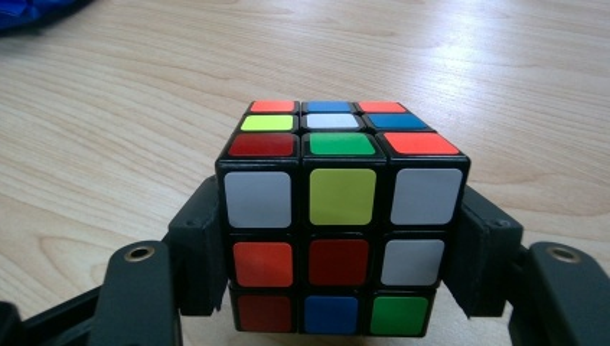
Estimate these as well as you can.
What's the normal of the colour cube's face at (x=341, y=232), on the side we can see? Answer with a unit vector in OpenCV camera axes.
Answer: x=0.01, y=0.36, z=-0.93
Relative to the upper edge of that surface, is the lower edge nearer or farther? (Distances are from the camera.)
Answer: Farther.
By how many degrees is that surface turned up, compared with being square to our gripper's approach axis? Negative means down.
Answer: -3
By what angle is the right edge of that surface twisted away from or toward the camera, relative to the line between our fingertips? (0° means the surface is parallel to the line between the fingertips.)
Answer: 0°.
